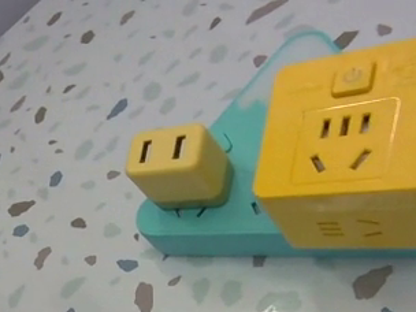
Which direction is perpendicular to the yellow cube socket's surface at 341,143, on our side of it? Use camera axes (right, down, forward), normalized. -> (-0.37, -0.46, -0.81)
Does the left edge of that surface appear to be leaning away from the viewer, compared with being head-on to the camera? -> Yes
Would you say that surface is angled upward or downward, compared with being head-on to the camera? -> Up
